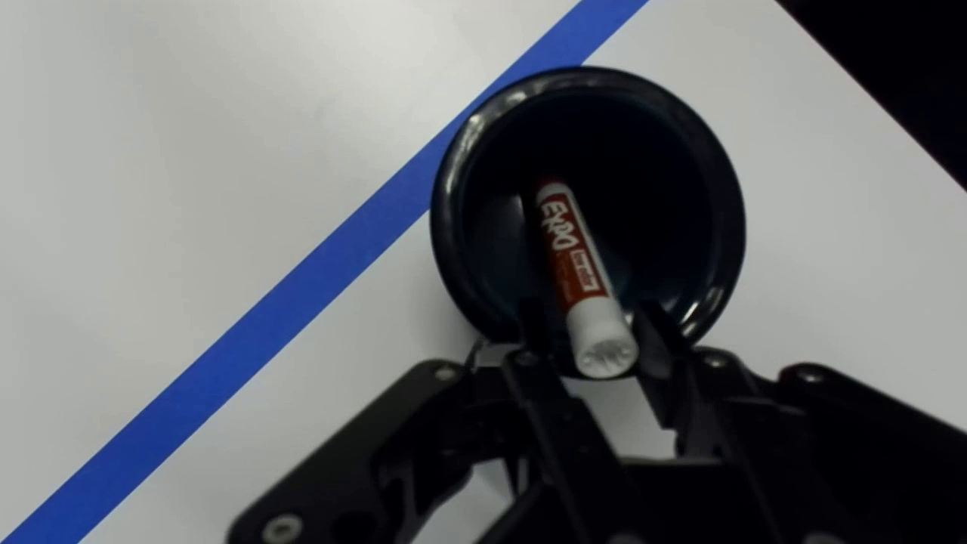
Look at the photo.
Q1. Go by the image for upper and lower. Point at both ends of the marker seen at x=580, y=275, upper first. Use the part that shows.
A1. x=547, y=177 and x=614, y=376

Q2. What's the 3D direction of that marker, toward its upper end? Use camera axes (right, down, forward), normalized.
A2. (-0.08, -0.64, 0.77)

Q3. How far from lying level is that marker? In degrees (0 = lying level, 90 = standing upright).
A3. 46°

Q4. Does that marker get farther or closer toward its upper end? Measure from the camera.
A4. farther

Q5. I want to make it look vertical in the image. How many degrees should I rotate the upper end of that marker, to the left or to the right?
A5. turn it 19° to the right

